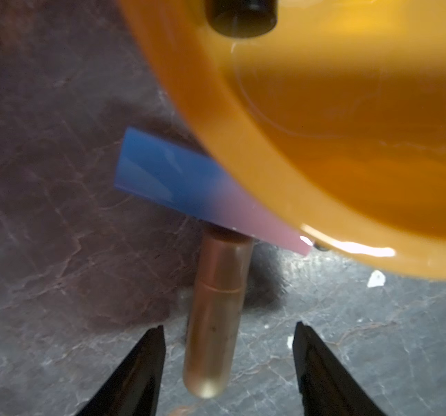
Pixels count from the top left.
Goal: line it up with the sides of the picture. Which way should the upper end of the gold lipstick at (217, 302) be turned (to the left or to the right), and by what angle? turn it 7 deg to the left
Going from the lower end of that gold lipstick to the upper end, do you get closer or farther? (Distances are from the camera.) closer
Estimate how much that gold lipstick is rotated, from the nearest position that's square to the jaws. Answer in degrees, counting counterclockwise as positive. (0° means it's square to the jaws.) -8
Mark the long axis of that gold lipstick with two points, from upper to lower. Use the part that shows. (226, 226) and (205, 398)
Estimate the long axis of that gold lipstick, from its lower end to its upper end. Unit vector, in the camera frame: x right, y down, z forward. [0.12, -0.97, -0.23]
